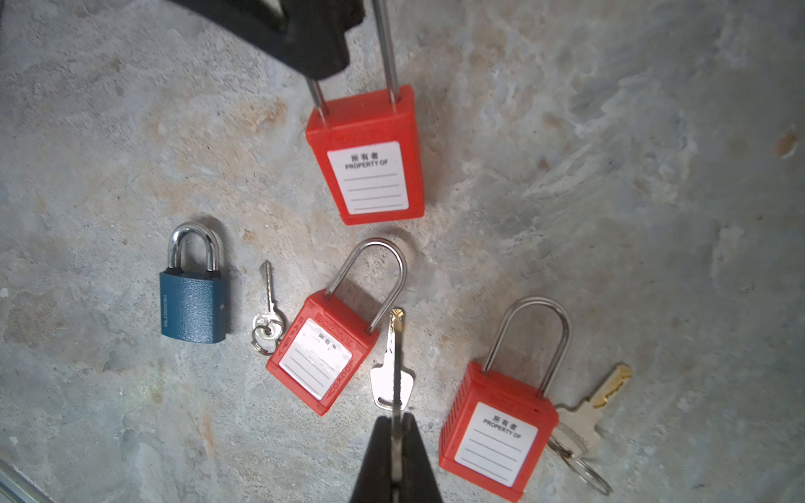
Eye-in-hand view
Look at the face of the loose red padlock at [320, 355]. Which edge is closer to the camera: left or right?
Right

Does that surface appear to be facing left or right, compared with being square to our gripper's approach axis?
Left

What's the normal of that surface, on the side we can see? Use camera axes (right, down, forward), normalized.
x=-0.16, y=0.07, z=-0.98

